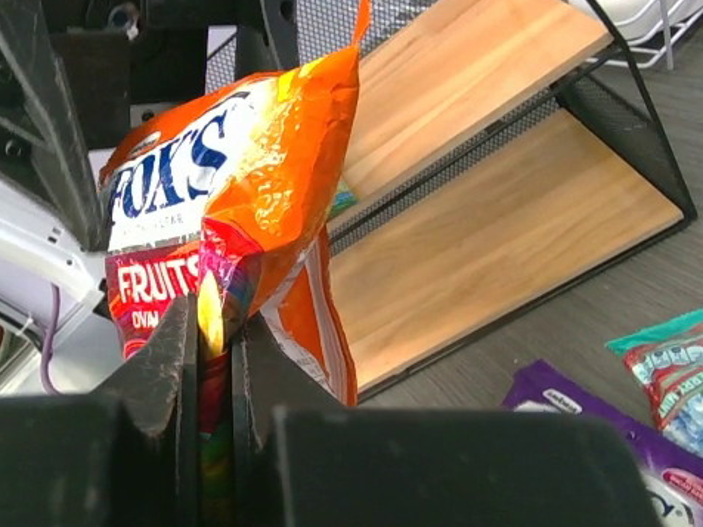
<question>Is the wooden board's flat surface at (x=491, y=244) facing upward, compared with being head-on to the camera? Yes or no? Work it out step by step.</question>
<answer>Normal (right, down, forward): x=-0.53, y=-0.53, z=-0.66
Result: Yes</answer>
